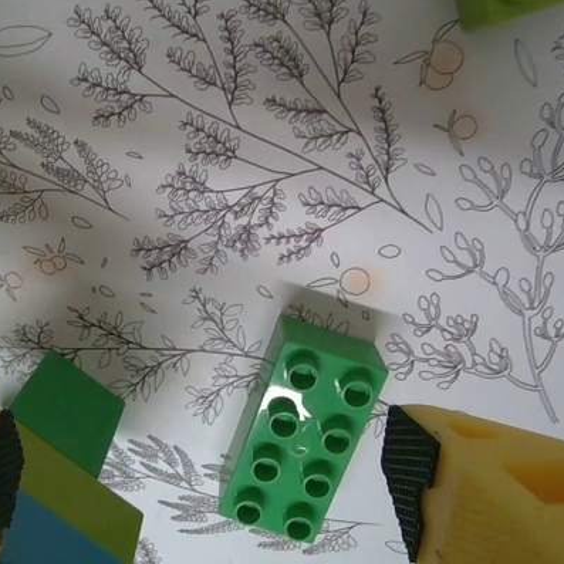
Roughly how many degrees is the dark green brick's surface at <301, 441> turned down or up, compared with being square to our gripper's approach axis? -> up by 12°
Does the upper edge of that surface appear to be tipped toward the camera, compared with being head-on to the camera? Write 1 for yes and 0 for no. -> 1
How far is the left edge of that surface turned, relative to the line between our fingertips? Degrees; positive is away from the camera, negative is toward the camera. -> 5
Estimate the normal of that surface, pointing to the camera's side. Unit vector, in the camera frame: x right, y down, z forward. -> [0.06, 0.33, -0.94]
